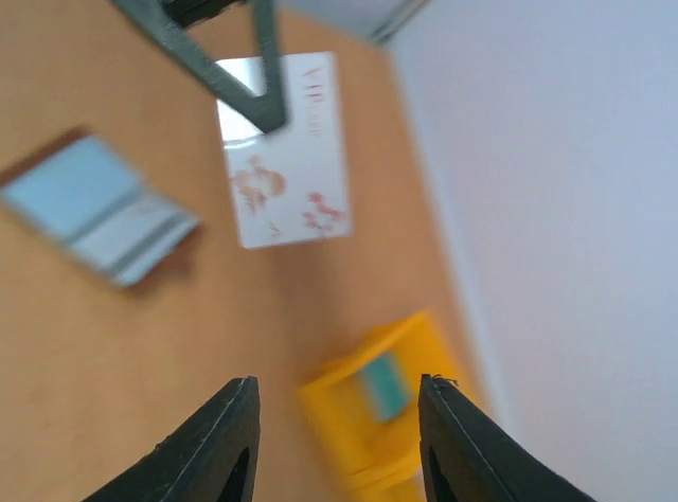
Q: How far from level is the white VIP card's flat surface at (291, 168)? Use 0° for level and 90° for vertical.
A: 46 degrees
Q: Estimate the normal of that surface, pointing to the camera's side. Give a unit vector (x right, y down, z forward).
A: x=0.14, y=0.26, z=-0.96
